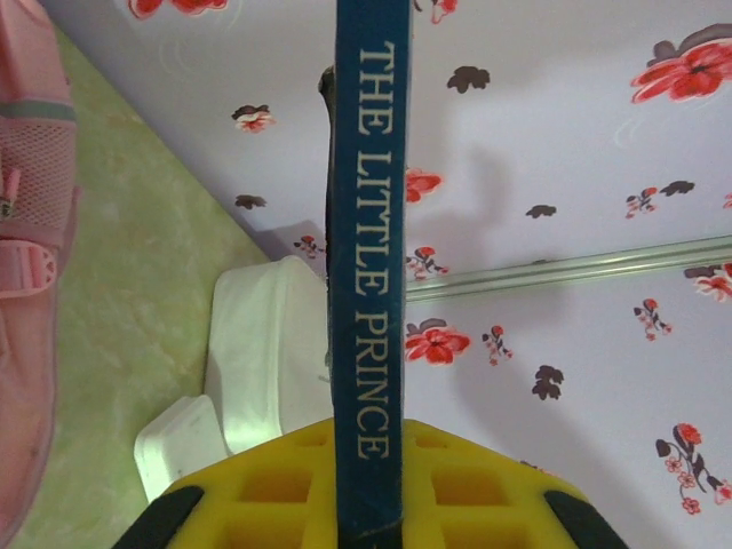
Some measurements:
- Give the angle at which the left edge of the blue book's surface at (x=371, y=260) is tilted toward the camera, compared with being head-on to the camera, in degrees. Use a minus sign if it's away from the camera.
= 2
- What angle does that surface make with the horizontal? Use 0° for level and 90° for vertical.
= 76°.
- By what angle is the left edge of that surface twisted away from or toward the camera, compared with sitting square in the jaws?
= Toward the camera by 2°.
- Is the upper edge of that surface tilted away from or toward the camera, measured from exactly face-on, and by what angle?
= Toward the camera by 3°.
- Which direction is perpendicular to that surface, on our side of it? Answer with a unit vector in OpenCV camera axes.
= (0.02, 0.09, -1.00)
